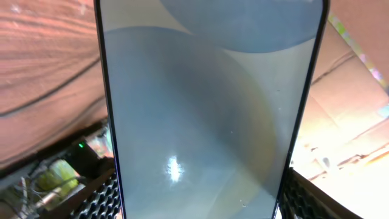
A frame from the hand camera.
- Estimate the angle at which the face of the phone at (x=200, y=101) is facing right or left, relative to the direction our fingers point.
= Left by 1 deg.
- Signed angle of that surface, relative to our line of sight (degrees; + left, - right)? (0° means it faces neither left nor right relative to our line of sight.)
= 0
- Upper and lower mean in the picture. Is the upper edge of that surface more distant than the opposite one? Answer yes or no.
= No.
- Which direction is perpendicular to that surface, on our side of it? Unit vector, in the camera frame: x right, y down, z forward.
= (-0.02, 0.33, -0.94)
